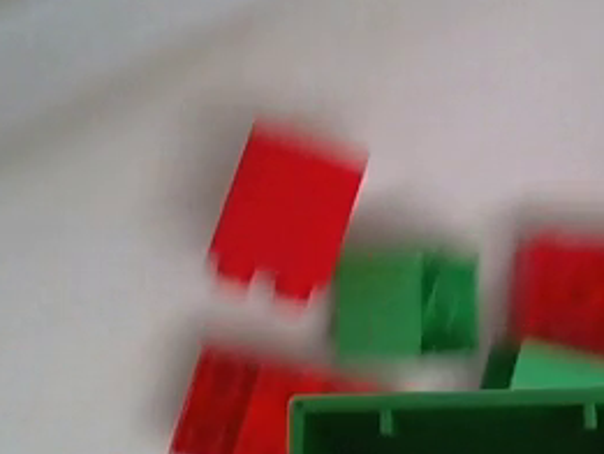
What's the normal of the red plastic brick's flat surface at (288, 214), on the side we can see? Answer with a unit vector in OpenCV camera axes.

[0.04, -0.08, -1.00]

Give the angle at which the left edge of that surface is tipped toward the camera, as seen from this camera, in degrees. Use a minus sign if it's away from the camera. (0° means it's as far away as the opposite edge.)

2

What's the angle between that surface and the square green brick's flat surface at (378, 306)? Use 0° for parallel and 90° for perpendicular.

43°.

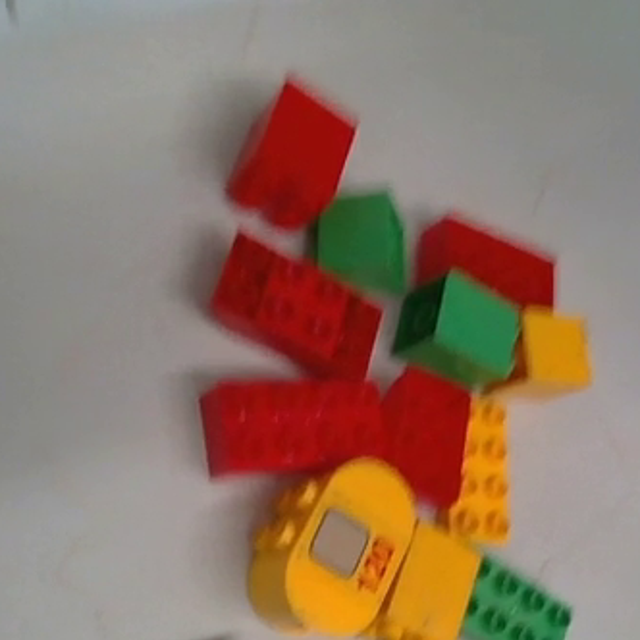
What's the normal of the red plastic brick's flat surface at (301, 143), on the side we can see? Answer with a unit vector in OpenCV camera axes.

[0.45, -0.30, -0.84]

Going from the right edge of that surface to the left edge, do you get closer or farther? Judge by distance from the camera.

Closer.

